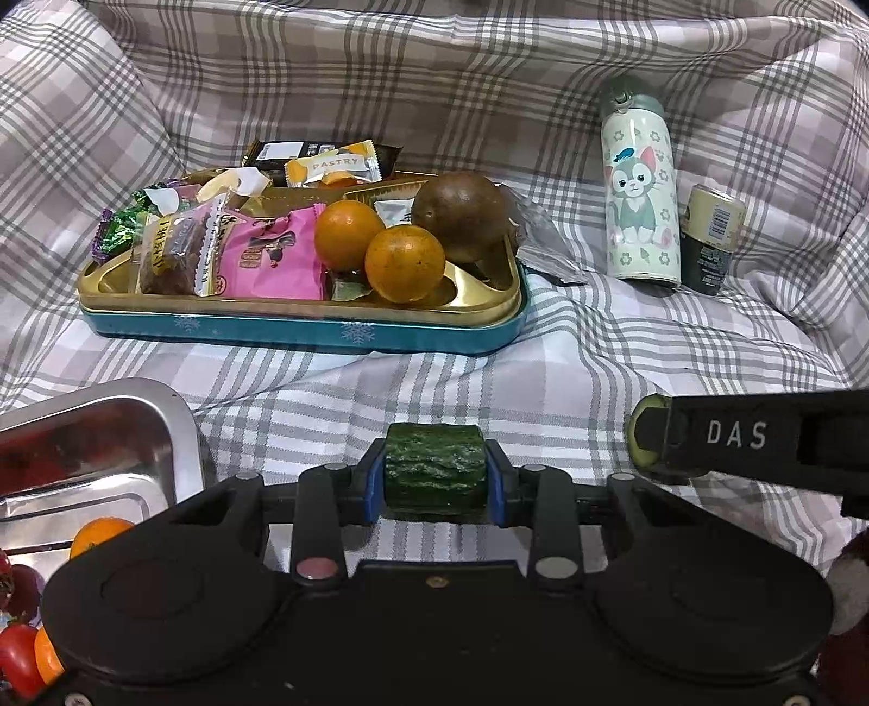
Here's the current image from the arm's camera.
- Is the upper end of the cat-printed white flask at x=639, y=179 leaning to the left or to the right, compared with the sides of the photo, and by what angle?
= 4 degrees left
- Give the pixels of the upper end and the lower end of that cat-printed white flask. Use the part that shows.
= x=627, y=75 and x=641, y=285
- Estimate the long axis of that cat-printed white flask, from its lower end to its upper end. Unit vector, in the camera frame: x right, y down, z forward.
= [0.08, -1.00, -0.04]
